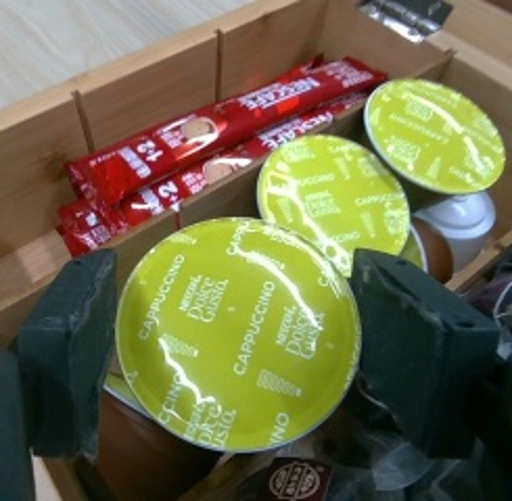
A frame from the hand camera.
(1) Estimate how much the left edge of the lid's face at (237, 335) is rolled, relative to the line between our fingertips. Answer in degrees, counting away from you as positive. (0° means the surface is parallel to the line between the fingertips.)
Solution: 6
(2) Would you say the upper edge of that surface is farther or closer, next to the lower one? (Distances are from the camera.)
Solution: Farther
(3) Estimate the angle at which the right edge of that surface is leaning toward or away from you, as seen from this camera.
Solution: 0°
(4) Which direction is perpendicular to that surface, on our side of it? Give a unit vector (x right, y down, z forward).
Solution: (0.03, -0.33, -0.94)
